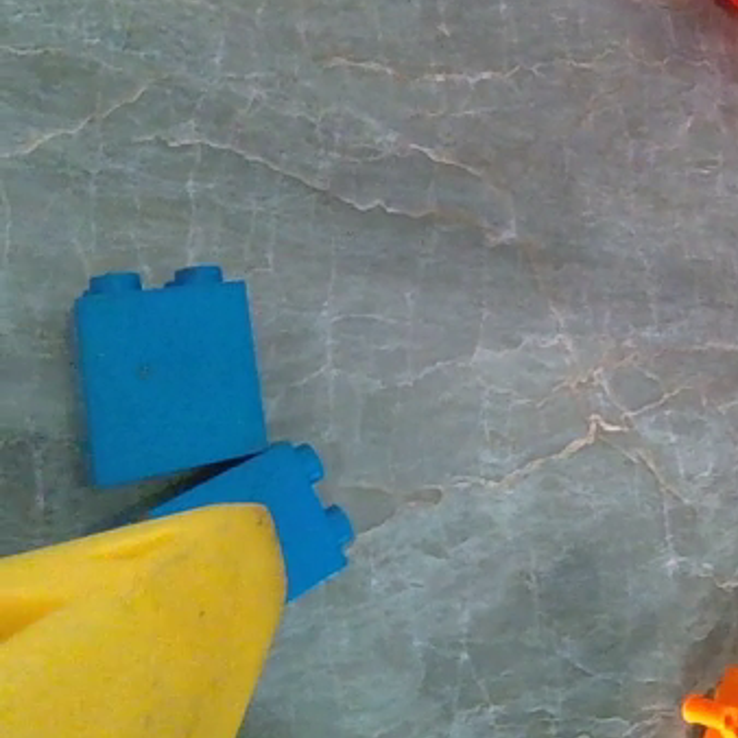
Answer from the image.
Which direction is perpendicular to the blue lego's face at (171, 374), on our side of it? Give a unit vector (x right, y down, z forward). x=0.31, y=-0.10, z=-0.94
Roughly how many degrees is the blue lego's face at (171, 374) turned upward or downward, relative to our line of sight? 6 degrees up
